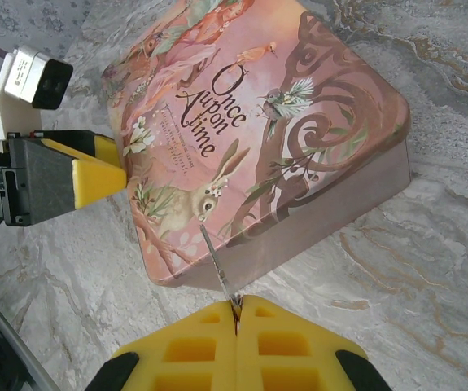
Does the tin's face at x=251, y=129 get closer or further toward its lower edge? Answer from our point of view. closer
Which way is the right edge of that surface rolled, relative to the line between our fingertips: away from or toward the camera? toward
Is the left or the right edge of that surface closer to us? right
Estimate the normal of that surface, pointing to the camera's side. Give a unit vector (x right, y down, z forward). [-0.49, -0.33, -0.81]
